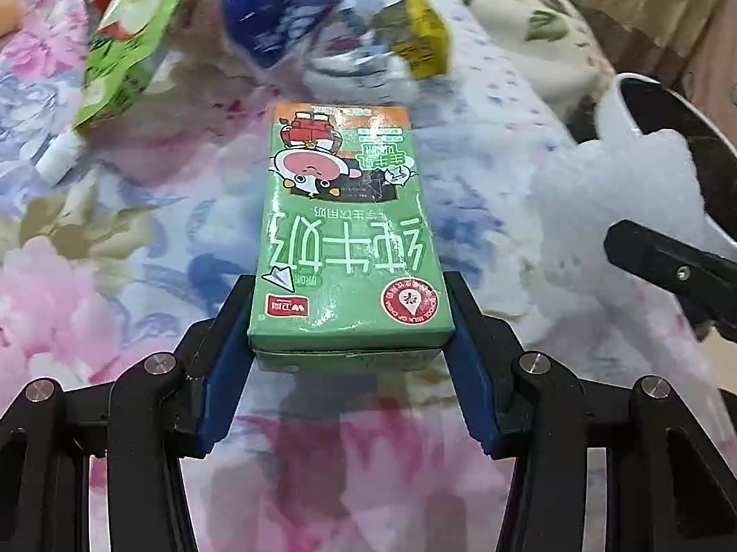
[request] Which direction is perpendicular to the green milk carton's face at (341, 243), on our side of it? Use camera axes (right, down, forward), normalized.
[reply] [0.14, -0.49, -0.86]
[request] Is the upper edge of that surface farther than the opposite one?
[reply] yep
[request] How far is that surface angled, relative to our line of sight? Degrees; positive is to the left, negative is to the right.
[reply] -6
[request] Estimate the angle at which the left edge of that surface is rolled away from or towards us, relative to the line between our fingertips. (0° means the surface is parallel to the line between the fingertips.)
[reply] towards by 5°
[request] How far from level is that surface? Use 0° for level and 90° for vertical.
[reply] 5°
